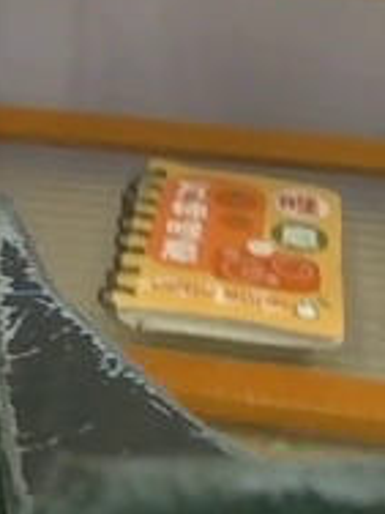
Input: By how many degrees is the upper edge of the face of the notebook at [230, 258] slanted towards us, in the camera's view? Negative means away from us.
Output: -58
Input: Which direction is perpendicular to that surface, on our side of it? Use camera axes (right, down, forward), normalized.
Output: [0.10, -0.84, -0.53]
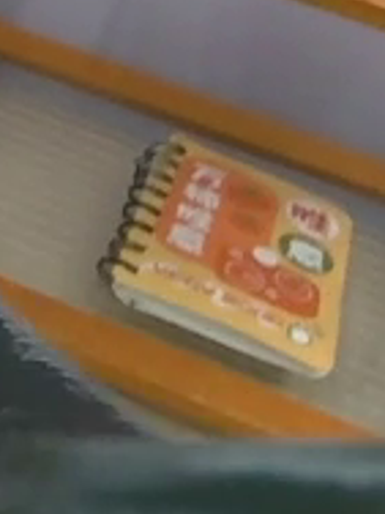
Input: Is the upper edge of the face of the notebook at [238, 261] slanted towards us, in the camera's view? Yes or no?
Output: No.
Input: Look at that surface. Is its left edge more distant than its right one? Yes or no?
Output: No.
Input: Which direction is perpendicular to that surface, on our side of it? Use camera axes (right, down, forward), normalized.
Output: [0.35, -0.73, -0.58]
